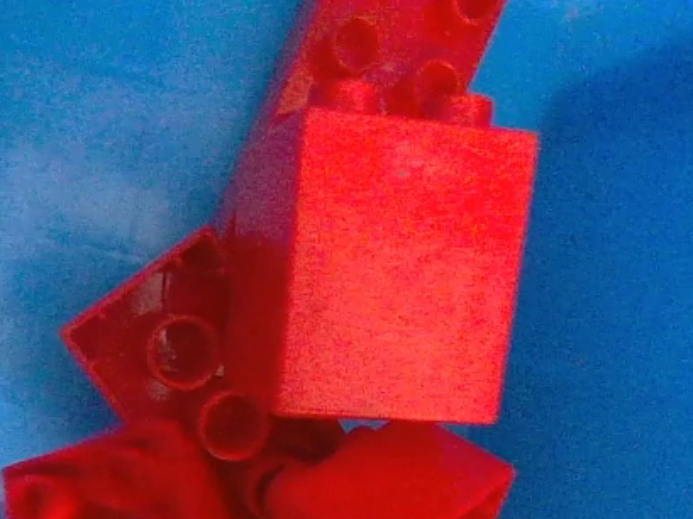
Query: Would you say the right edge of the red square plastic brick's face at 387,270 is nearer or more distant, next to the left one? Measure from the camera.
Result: more distant
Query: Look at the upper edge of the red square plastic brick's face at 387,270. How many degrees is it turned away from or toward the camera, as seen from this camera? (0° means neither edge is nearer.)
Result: 5 degrees away
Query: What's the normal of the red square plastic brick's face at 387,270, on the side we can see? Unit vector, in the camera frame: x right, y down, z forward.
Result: (0.37, -0.10, -0.92)
